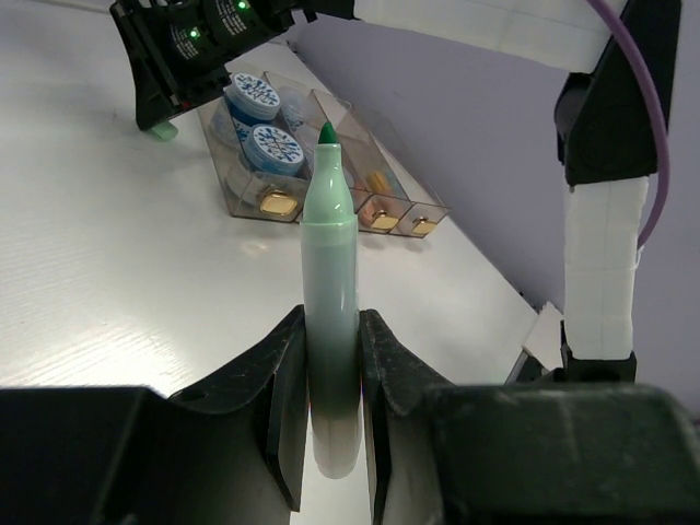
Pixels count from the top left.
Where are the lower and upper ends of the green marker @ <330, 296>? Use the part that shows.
<336, 478> and <324, 123>
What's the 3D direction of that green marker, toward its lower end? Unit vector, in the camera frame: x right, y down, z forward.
x=0.02, y=0.97, z=0.22
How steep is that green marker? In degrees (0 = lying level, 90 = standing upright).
45 degrees
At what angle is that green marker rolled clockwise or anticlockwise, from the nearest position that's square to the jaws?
anticlockwise by 1 degree
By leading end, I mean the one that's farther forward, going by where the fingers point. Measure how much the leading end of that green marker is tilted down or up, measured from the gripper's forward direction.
up by 53 degrees
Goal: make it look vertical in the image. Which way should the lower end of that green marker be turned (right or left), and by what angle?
turn it left by 2 degrees
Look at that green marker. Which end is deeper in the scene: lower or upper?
lower
